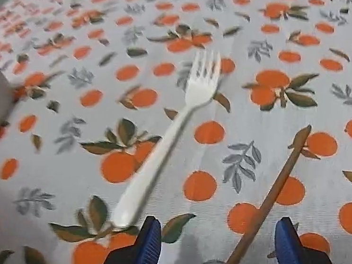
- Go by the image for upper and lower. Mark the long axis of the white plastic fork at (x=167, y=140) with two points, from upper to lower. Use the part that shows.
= (x=222, y=55) and (x=116, y=227)
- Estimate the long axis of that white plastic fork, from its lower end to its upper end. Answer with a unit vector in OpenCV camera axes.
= [0.45, -0.74, 0.50]
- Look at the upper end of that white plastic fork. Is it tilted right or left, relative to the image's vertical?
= right
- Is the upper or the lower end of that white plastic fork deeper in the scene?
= the upper end
